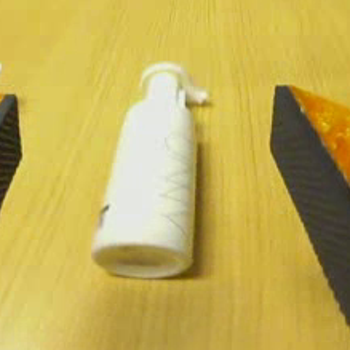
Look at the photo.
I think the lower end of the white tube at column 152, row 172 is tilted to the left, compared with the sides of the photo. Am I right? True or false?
True
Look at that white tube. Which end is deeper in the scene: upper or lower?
The upper end
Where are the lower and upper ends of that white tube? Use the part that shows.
column 136, row 277 and column 166, row 64
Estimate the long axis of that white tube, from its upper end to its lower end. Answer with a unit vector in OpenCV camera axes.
x=-0.03, y=0.67, z=-0.74
